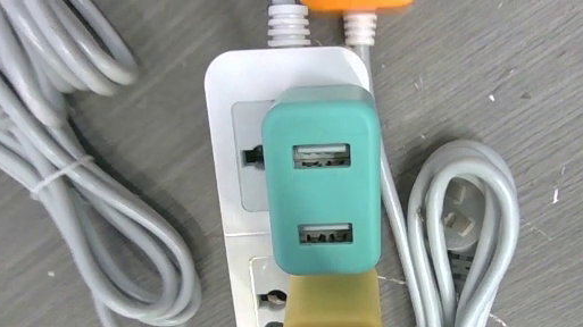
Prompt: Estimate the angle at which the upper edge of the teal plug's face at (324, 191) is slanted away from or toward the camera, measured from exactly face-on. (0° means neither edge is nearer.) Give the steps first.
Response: Normal (right, down, forward): (-0.08, 0.18, -0.98)
Result: Toward by 14°

